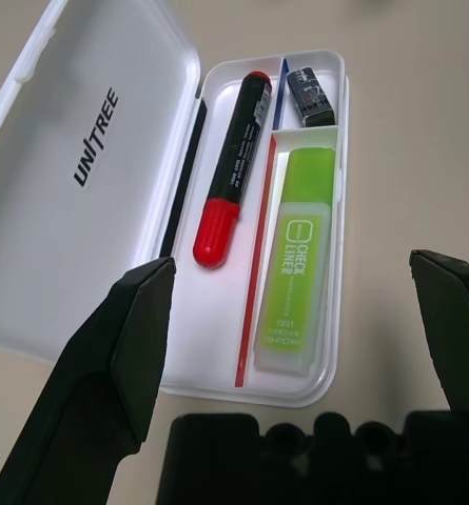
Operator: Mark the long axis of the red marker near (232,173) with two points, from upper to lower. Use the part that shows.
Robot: (260,72) and (206,267)
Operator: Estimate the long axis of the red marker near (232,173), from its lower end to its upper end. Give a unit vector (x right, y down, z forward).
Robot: (0.22, -0.90, 0.38)
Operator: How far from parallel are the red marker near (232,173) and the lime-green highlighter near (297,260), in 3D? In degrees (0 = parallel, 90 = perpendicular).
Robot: 3°
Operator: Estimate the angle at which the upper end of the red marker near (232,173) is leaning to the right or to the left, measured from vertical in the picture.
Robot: 16° right
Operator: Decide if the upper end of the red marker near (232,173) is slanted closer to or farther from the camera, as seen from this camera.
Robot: farther
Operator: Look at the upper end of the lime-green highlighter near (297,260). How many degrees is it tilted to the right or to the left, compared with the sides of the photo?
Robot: 8° right
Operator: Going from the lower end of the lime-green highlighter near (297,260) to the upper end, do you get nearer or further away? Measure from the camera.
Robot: further away
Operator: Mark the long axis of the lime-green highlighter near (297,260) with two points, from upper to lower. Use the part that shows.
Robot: (313,147) and (282,373)
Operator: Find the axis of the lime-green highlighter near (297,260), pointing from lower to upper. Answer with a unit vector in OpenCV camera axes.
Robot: (0.19, -0.89, 0.42)
